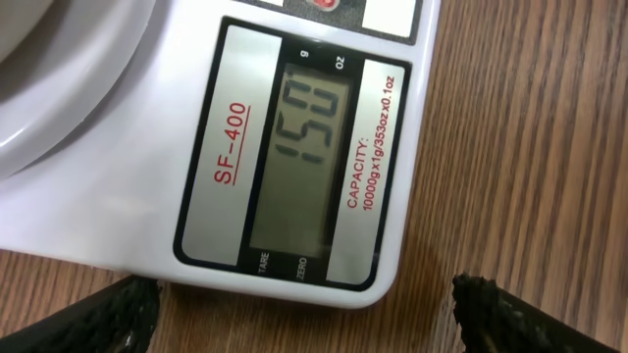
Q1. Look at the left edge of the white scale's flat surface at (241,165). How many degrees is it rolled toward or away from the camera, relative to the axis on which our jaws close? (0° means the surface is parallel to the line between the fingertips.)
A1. 6 deg toward the camera.

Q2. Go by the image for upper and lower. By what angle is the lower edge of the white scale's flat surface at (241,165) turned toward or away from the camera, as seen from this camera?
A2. 5 deg toward the camera.

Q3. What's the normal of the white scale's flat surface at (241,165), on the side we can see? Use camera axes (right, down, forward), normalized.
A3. (0.11, -0.04, -0.99)

